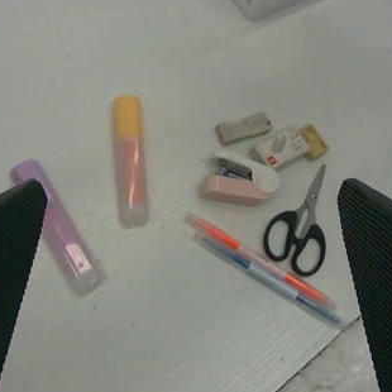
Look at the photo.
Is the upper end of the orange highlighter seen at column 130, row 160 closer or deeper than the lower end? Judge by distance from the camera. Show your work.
Ends: upper column 126, row 96; lower column 135, row 226
Axis, lower to upper (right, down, forward): x=-0.11, y=-0.96, z=0.24
Result: Deeper.
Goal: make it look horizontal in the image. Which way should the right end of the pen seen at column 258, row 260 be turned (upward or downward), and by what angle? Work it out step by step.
Ends: right column 335, row 306; left column 186, row 216
Result: Turn it up by 31 deg.
